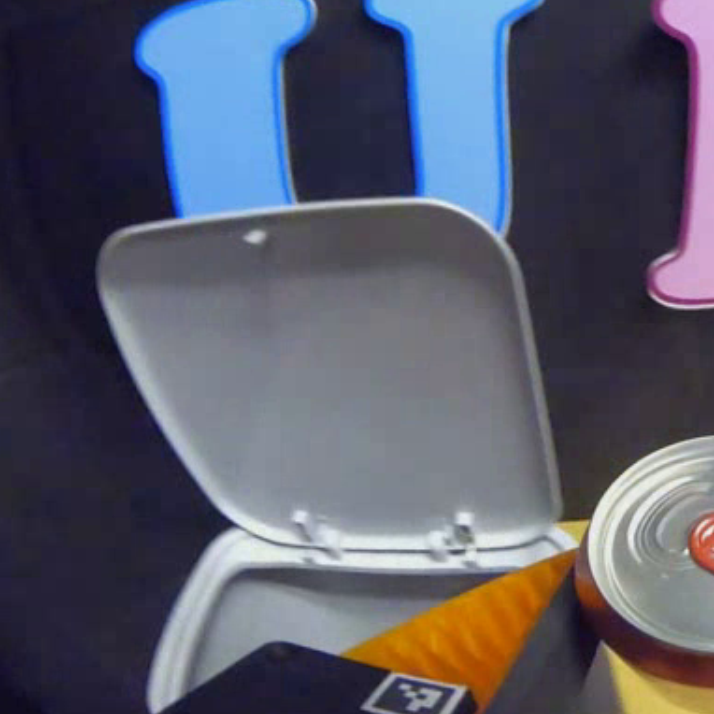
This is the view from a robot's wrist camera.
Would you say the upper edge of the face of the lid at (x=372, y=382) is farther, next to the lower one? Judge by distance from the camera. no
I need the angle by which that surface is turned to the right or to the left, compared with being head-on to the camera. 20 degrees to the left
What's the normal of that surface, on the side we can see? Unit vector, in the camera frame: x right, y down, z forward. [-0.30, 0.56, -0.77]
